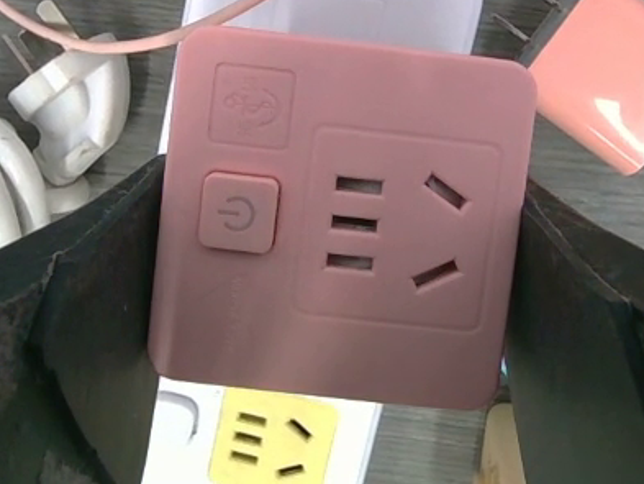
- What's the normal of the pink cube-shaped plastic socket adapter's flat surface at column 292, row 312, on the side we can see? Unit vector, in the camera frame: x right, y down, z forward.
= [-0.04, 0.28, -0.96]
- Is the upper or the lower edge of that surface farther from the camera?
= The lower edge
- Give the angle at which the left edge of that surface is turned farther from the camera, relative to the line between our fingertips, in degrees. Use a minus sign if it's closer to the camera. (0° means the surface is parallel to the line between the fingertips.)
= 0
